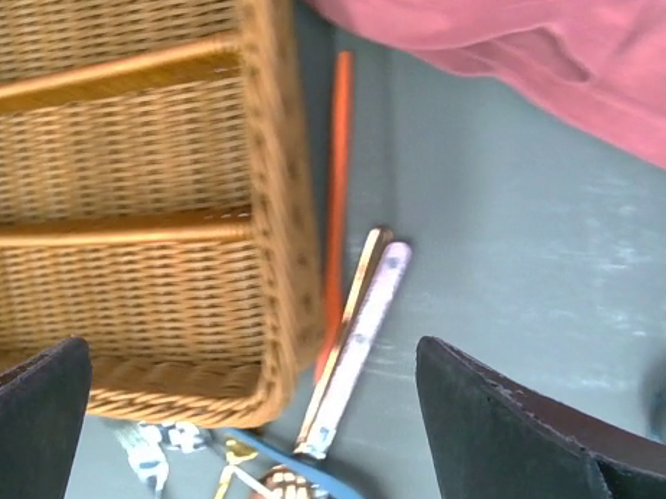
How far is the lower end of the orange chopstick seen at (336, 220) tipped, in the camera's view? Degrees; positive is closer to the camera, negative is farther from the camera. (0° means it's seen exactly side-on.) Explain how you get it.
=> Ends: lower (328, 382); upper (344, 51)
Axis, upper to lower (right, down, forward): x=-0.04, y=0.99, z=0.14
Result: -5
